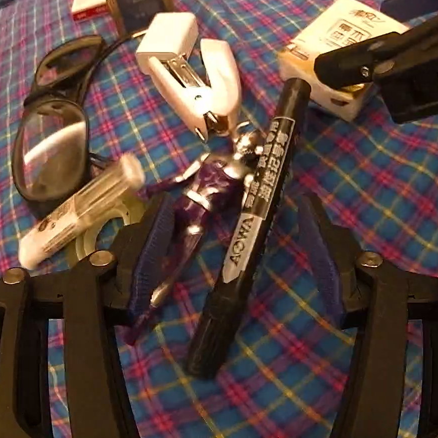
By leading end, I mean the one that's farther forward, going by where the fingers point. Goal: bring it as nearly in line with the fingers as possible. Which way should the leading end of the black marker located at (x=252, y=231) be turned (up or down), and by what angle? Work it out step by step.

Ends: upper (x=300, y=79); lower (x=196, y=377)
Axis, lower to upper (right, down, forward): x=0.35, y=-0.92, z=0.16
Fingers: x=0.03, y=-0.56, z=0.83
Result: Turn it down by 46°.

